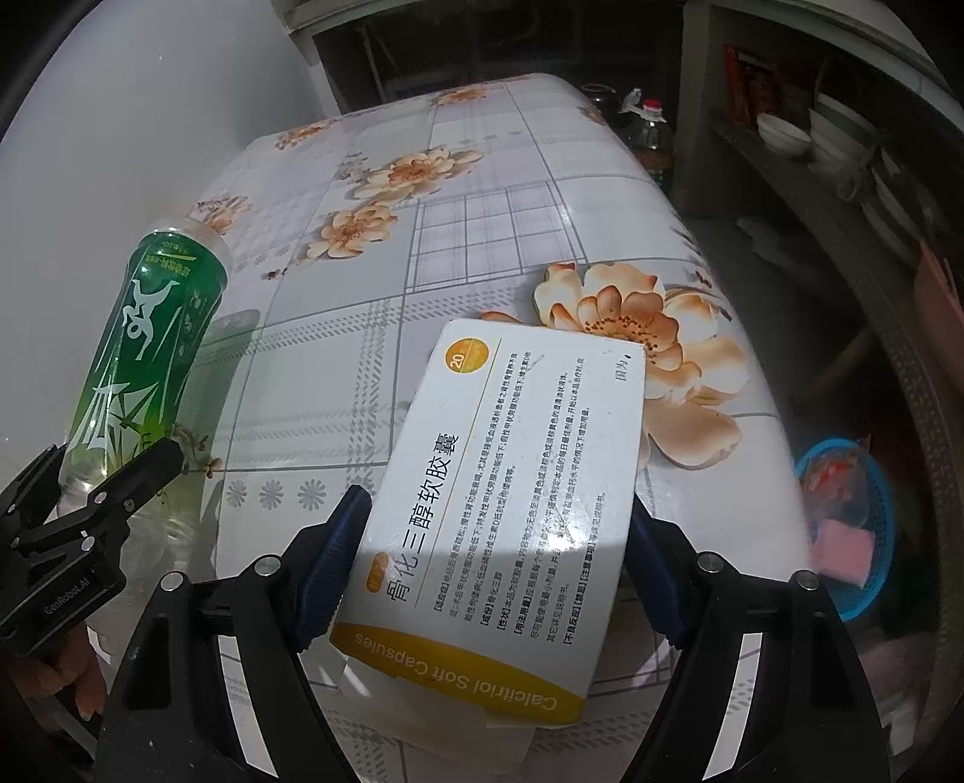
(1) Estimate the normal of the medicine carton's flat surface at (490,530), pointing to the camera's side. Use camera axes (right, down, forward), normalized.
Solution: [-0.05, -0.60, -0.80]
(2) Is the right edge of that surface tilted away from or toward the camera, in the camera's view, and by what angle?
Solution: toward by 2°
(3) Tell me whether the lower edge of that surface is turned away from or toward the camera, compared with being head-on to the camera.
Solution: toward
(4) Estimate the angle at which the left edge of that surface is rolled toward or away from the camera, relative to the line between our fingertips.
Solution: away by 1°
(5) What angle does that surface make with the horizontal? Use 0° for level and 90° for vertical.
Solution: 9°
